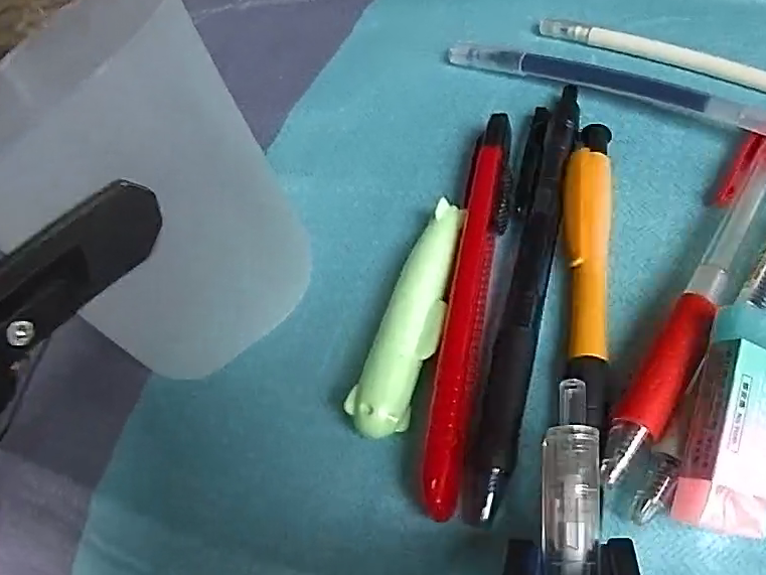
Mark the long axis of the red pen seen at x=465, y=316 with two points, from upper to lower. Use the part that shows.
x=502, y=113 and x=437, y=521
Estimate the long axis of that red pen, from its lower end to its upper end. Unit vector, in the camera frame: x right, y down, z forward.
x=0.20, y=-0.85, z=0.49
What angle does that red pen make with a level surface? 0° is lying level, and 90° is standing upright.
1 degree
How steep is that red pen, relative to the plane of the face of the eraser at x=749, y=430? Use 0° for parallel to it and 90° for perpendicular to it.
15 degrees
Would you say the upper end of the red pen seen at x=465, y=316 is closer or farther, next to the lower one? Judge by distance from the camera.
Farther
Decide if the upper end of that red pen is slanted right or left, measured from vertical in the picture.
Right
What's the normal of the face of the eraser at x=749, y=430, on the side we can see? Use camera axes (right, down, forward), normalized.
x=0.14, y=-0.22, z=-0.97
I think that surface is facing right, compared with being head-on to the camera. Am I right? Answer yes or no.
Yes
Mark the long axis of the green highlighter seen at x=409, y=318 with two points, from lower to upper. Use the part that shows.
x=369, y=438 and x=454, y=200
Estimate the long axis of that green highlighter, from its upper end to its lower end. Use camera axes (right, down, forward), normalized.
x=-0.33, y=0.82, z=-0.46
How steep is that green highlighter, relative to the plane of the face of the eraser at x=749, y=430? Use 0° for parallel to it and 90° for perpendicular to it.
13 degrees
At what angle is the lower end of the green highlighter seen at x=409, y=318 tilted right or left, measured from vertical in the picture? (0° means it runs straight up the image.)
Left by 20 degrees
